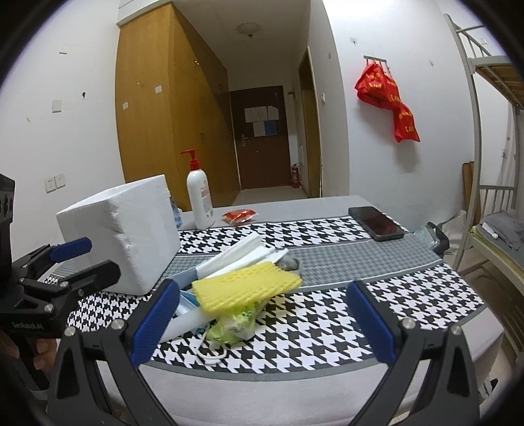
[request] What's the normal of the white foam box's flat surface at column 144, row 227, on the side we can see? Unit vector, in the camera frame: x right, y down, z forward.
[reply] x=0.99, y=-0.10, z=-0.11
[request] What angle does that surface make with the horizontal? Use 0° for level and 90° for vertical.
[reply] 88°
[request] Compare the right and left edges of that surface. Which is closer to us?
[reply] left
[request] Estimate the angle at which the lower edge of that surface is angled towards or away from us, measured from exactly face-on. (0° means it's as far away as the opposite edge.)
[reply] 8° towards
